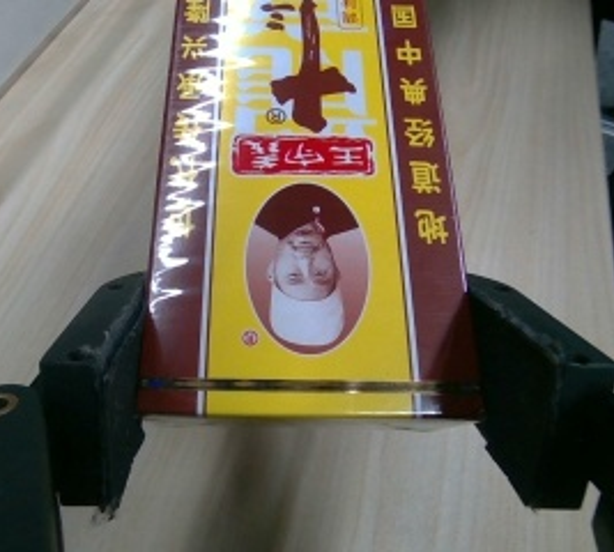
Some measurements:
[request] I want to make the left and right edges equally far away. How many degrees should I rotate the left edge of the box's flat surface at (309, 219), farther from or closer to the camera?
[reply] Turn it 6° farther from the camera.
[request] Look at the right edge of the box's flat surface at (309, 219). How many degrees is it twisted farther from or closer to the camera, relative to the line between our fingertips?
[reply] 0°.
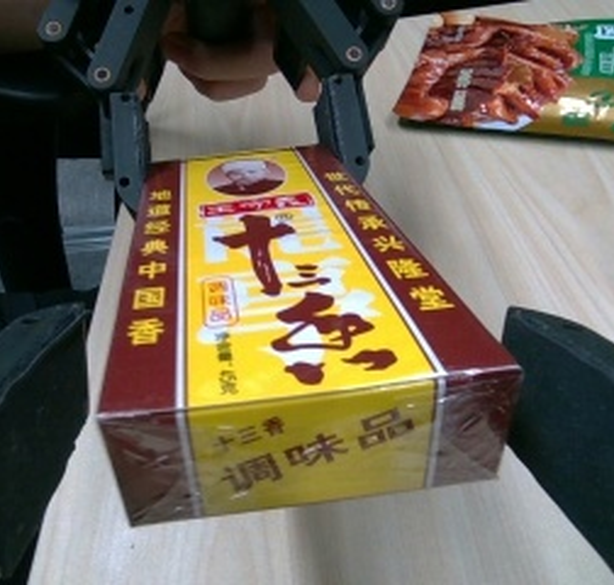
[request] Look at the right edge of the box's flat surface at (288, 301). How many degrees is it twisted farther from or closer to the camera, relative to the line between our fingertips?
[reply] 4° closer.
